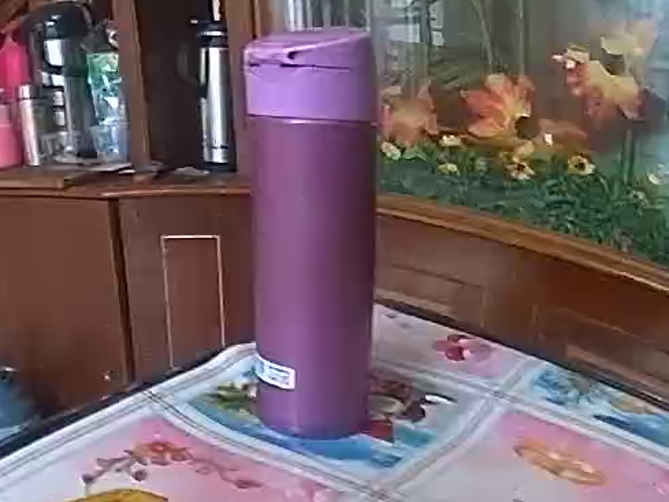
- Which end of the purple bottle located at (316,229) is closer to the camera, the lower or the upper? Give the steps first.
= Ends: upper (308,26); lower (313,437)
Axis, lower to upper (right, down, forward): (0.04, -0.97, -0.22)
Result: upper
